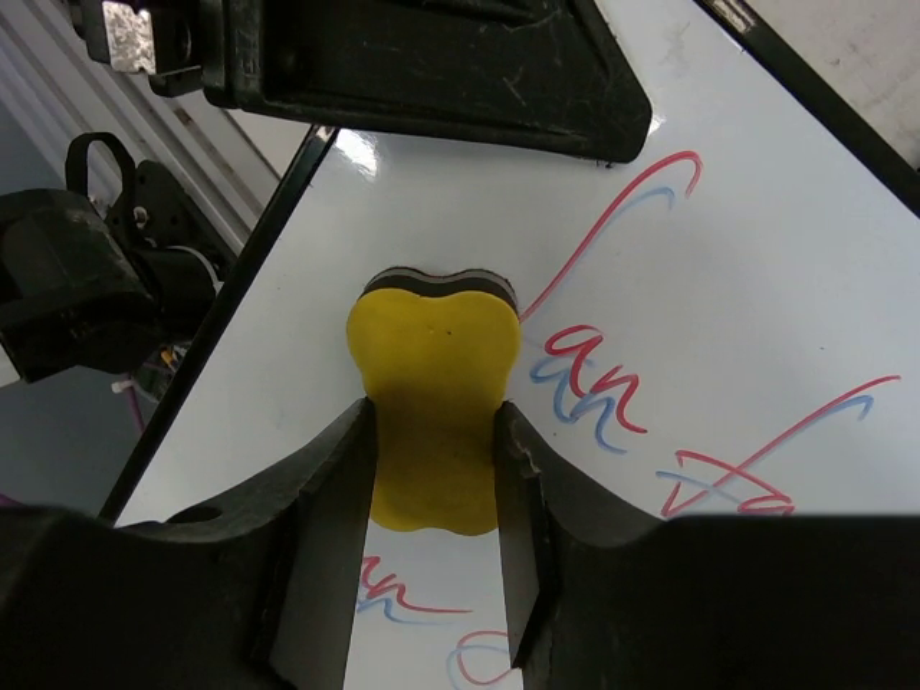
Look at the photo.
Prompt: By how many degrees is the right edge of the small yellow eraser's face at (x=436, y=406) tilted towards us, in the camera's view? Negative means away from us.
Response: 6

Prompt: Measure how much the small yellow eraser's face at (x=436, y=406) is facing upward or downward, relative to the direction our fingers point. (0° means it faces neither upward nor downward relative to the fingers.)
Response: 25° upward

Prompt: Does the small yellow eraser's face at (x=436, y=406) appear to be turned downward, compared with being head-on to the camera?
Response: yep

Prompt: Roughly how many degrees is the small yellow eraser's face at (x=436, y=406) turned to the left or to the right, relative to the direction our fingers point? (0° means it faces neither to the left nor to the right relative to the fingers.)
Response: 3° to the left

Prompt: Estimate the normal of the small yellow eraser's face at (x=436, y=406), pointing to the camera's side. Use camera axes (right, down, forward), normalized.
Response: (-0.05, 0.42, -0.90)

